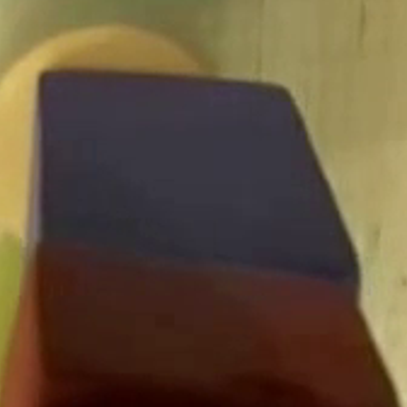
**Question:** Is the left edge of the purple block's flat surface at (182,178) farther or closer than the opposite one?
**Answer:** Closer

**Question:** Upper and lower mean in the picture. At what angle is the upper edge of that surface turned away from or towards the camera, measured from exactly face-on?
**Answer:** 71° away

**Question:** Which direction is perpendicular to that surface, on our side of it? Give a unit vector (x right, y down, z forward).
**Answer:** (0.13, -0.94, -0.33)

